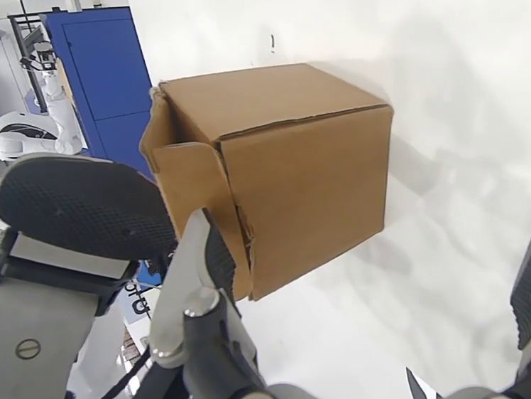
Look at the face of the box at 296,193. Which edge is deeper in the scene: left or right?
the right edge
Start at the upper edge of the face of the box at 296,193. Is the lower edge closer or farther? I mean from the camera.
farther
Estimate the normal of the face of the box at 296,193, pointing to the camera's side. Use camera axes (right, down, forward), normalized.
x=0.43, y=0.44, z=-0.79
